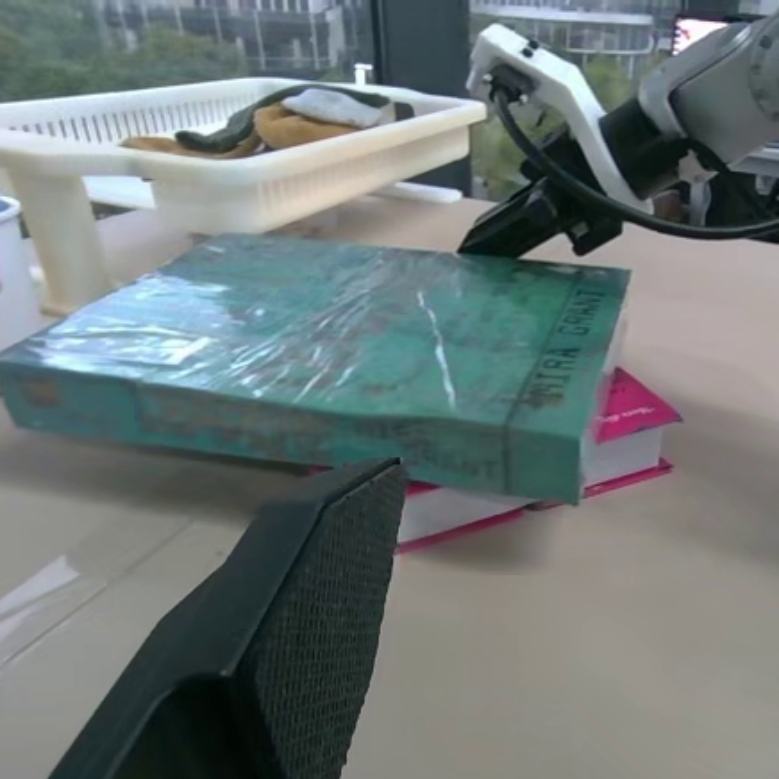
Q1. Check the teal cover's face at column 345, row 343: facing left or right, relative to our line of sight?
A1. Left.

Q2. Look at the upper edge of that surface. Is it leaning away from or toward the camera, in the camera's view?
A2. Away.

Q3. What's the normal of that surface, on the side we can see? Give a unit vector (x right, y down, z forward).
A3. (-0.08, -0.86, -0.50)

